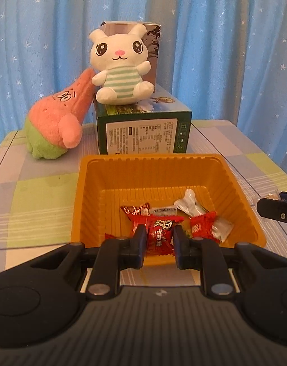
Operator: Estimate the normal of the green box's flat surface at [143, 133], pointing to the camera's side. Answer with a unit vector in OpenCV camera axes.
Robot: [0.27, 0.60, -0.75]
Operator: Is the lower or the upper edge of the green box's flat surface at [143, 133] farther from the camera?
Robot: Lower
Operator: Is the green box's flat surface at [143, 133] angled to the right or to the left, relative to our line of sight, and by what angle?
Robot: Right by 17°
